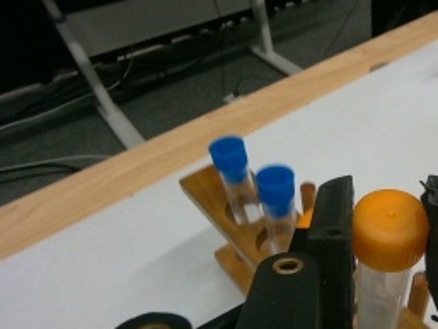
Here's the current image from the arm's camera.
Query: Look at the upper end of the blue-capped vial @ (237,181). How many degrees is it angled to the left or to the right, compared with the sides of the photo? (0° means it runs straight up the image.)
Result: To the left by 18°
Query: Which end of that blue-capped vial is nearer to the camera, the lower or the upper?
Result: The upper end
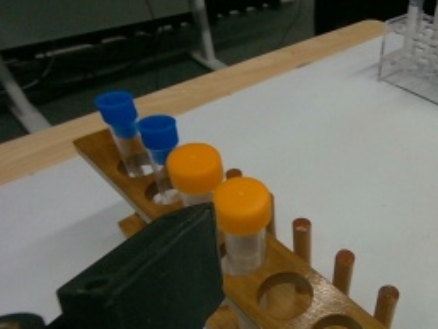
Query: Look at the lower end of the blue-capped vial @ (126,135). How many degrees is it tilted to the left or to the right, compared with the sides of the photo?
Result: To the right by 20°
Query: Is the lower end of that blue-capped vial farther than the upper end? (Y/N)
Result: Y
